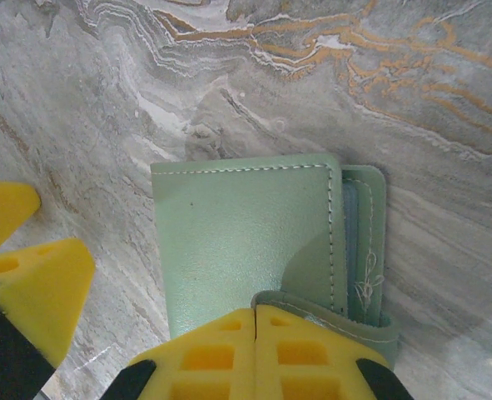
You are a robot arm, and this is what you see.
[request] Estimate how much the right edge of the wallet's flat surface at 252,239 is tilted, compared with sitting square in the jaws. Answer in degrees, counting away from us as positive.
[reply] -27
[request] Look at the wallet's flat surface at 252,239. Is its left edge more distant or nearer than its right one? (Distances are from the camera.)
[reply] More distant.
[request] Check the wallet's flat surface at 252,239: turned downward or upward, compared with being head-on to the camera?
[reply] Downward.
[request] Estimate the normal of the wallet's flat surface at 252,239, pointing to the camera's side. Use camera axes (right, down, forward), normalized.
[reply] [-0.47, 0.16, -0.87]
